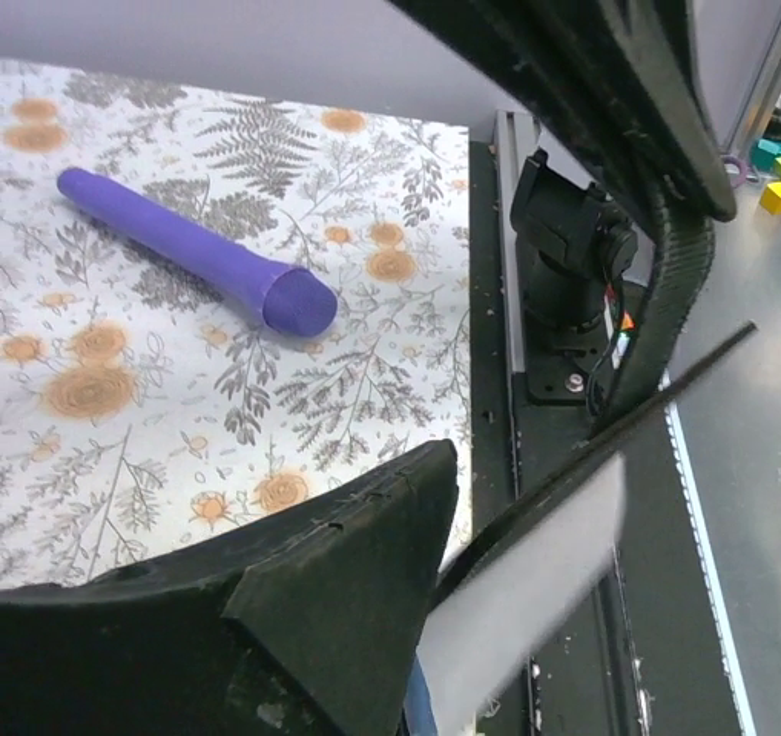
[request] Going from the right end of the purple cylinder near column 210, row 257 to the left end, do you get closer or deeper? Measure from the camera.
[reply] deeper
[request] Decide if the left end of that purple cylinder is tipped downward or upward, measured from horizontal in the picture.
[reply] up
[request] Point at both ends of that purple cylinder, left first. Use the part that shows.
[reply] column 60, row 173 and column 329, row 325
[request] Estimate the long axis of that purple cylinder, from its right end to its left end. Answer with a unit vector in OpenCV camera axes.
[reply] (-0.76, -0.46, 0.47)
